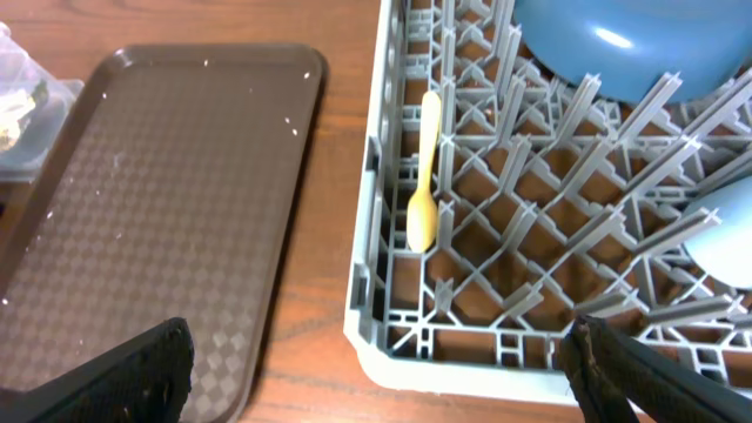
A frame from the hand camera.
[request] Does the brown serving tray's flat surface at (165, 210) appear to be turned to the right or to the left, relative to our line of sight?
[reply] left
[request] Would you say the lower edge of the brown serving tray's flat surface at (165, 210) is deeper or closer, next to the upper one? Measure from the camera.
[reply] closer
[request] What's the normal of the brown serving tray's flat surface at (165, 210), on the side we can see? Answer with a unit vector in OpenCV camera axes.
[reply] [-0.12, -0.37, -0.92]
